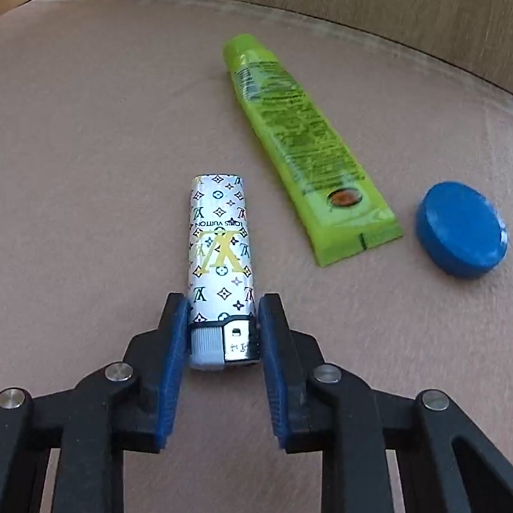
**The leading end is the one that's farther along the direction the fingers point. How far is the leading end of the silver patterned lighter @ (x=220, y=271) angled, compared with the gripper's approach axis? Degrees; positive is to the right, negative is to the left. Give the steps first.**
Ends: upper (x=214, y=174); lower (x=226, y=369)
Axis, lower to upper (right, down, forward): [-0.11, -0.84, 0.53]
Fingers: [-0.09, -0.37, 0.92]
Result: -4

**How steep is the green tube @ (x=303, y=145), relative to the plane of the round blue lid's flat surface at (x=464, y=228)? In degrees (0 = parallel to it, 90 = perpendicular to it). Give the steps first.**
Ends: lower (x=364, y=258); upper (x=234, y=36)
Axis, upper to lower (right, down, forward): [0.34, 0.87, -0.36]
Other normal: [0.07, -0.50, -0.86]
Result: 6°.

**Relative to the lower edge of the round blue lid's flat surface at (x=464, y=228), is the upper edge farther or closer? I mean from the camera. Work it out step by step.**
Normal (right, down, forward): [0.07, -0.50, -0.86]
Result: Farther.

